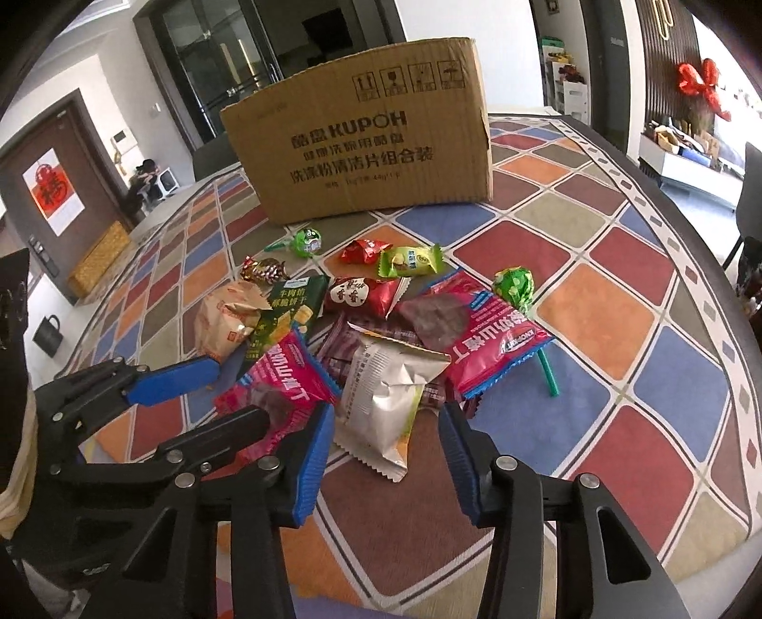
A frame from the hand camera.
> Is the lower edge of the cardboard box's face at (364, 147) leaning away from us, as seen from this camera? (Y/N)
Y
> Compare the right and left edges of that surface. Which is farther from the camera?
left
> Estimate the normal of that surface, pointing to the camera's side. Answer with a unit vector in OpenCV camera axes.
x=-0.18, y=0.79, z=-0.58
